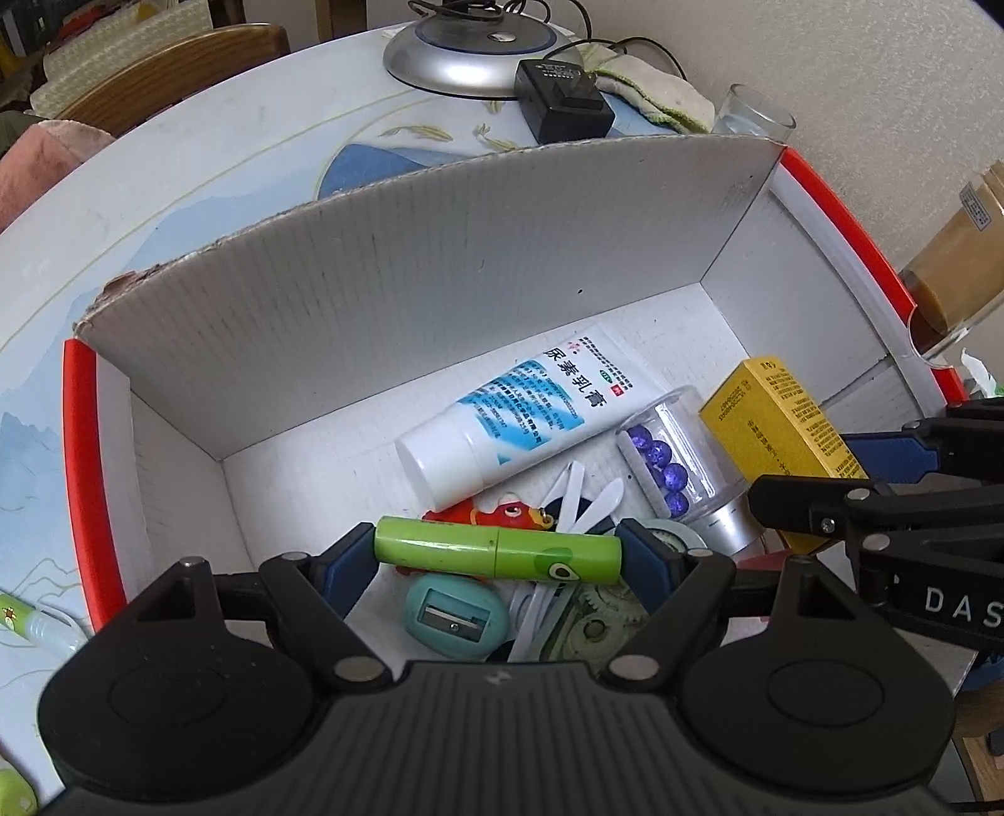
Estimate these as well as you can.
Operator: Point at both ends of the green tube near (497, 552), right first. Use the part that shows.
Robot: (620, 560) and (375, 538)
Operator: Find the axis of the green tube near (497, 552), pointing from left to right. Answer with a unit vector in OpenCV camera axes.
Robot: (1.00, 0.08, -0.04)
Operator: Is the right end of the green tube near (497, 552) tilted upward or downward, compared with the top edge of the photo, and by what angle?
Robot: 5 deg downward
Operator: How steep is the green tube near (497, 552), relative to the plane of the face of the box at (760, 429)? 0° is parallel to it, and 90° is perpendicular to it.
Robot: 57 deg
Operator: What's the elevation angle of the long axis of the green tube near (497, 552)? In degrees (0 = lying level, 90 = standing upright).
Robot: 6 deg
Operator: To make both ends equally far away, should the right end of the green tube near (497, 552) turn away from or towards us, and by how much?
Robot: turn it 1 deg away from us
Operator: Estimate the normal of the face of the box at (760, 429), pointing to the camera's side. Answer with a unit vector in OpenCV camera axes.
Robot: (-0.88, 0.30, -0.38)
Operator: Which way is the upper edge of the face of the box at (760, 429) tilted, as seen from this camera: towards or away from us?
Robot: towards us
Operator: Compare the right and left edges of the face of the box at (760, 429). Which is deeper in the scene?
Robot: the left edge
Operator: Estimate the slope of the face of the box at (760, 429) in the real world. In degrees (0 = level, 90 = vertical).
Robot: 83 deg
